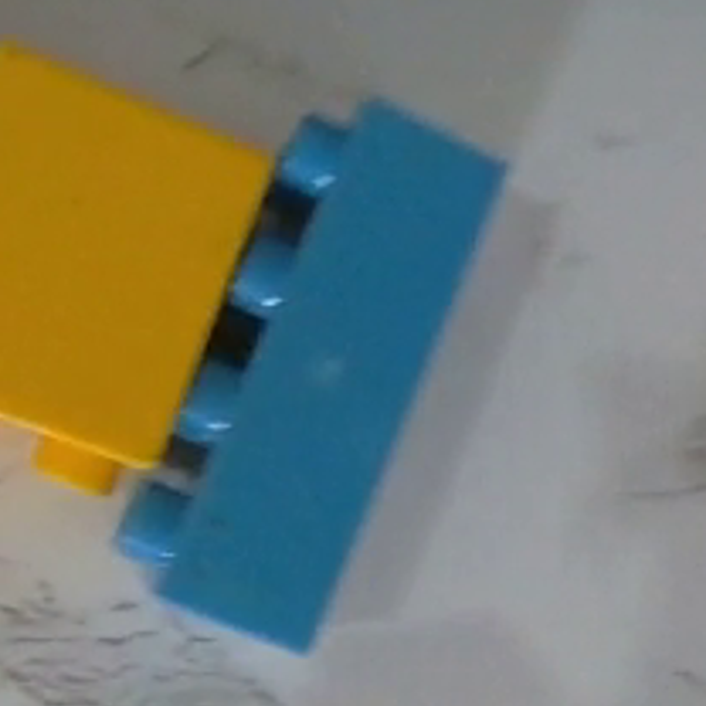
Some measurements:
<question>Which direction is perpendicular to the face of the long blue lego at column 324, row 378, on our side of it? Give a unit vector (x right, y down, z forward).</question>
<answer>x=0.18, y=-0.08, z=-0.98</answer>
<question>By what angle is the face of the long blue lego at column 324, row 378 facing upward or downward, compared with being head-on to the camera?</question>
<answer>4 degrees upward.</answer>
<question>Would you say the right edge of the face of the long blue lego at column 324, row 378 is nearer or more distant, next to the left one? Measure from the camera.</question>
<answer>More distant.</answer>
